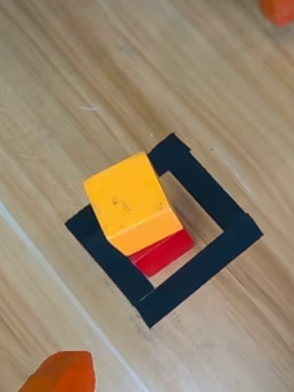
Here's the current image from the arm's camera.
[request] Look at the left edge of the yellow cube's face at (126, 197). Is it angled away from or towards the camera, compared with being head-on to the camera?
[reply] Away
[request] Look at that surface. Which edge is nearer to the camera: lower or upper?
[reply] Lower
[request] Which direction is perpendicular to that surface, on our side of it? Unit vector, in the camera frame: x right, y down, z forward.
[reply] [-0.27, -0.35, -0.90]
